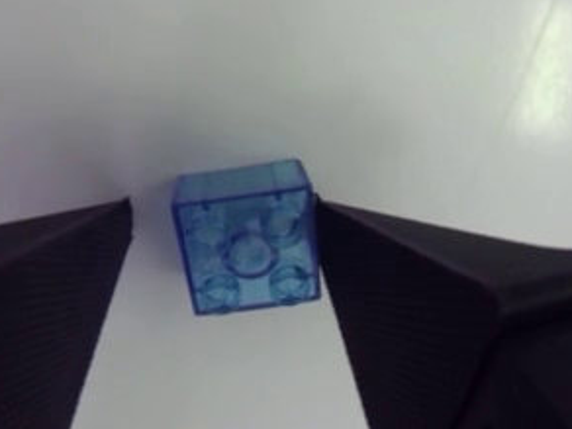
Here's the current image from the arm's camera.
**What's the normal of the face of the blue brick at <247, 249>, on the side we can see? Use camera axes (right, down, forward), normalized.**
[0.17, 0.32, -0.93]

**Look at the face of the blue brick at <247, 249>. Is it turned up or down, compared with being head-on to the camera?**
down

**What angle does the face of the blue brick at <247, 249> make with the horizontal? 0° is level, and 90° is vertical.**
6 degrees

